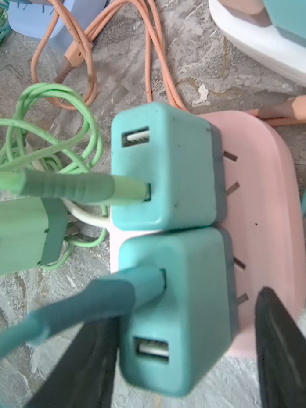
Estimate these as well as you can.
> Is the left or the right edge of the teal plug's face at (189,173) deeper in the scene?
Right.
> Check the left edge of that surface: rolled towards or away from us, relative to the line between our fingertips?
Towards.
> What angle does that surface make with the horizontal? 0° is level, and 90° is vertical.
81°.
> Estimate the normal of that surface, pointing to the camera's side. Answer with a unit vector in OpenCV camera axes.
[0.69, -0.02, -0.72]
